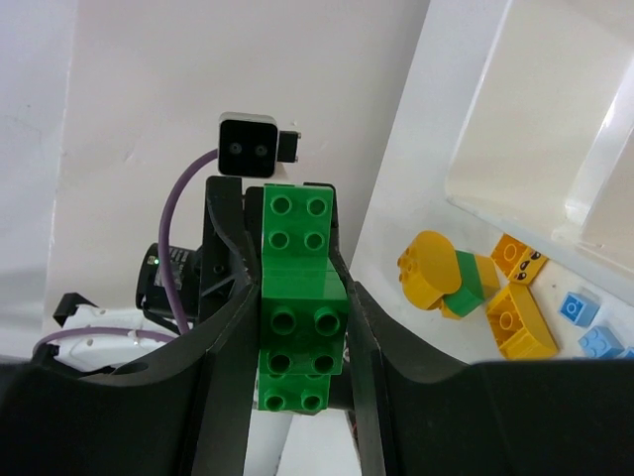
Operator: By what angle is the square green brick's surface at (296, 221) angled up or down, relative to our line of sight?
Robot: 3° up
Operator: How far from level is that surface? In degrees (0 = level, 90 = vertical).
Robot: 83°
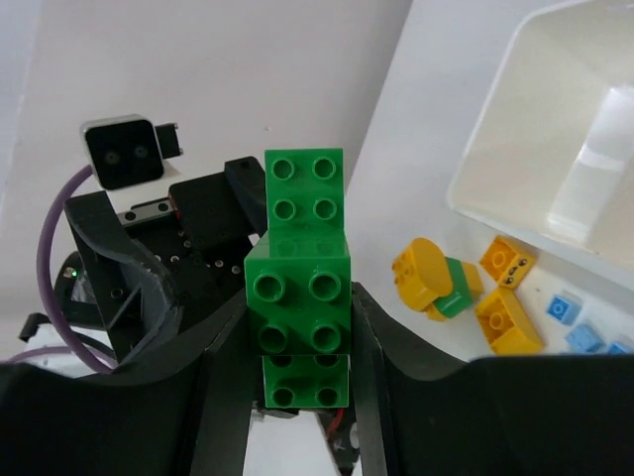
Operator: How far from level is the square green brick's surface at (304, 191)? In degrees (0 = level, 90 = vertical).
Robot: 73°
